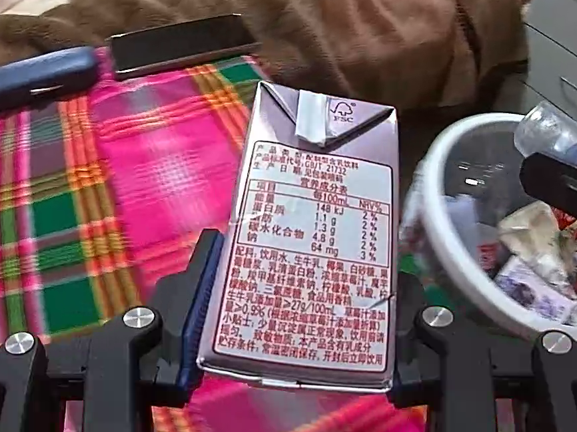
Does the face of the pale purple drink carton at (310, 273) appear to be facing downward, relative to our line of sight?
No
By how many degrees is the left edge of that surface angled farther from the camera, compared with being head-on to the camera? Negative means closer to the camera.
-3
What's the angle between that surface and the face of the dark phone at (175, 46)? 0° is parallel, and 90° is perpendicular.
12 degrees
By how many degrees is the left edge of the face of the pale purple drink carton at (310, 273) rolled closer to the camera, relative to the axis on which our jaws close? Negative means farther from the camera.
-1
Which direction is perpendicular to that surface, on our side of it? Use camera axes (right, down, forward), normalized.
x=0.00, y=-0.40, z=-0.92
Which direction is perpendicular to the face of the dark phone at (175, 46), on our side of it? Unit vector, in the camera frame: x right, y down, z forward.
x=0.11, y=-0.55, z=-0.83
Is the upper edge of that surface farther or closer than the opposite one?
Farther
